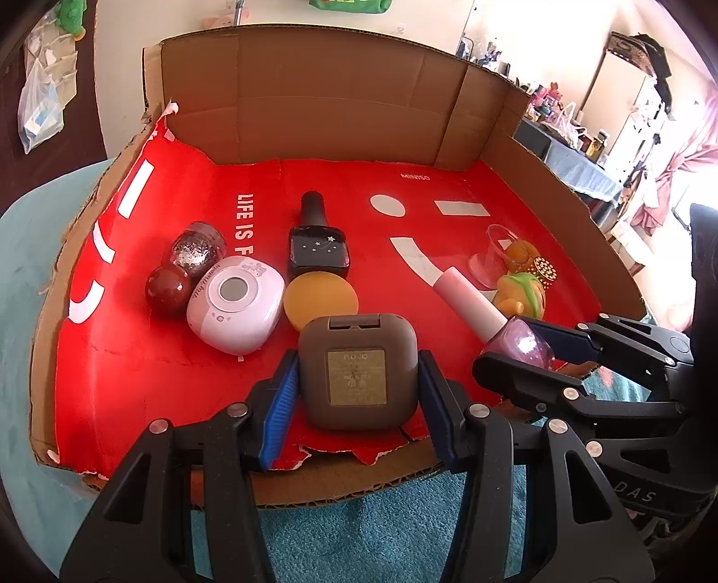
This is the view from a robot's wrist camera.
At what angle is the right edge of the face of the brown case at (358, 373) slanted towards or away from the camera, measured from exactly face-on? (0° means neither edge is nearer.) 2° away.
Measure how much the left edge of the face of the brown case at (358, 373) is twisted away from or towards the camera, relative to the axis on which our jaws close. 1° towards.
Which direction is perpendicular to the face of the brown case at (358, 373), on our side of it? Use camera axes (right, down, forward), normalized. x=0.04, y=-0.26, z=-0.96
